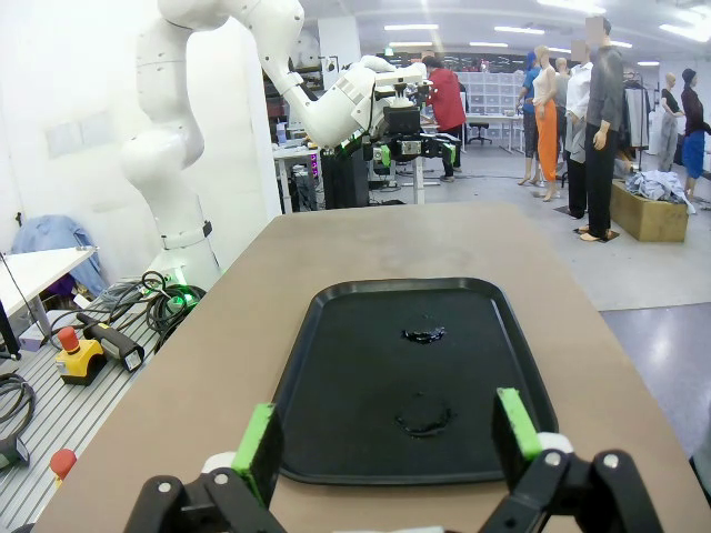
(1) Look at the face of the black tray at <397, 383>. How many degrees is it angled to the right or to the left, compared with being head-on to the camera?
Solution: Left by 3 degrees.
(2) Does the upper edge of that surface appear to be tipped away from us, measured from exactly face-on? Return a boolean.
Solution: True
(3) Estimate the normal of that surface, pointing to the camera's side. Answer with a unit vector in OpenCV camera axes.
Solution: [-0.09, -0.90, -0.42]
